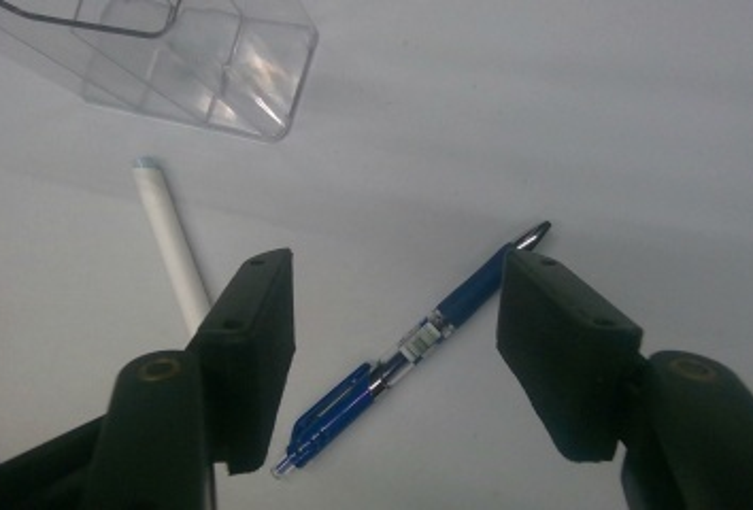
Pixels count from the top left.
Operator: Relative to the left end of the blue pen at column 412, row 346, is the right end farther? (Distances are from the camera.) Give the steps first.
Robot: Ends: right column 549, row 223; left column 271, row 470
Axis, left to right (right, down, forward): [0.73, -0.68, -0.07]
Result: No.
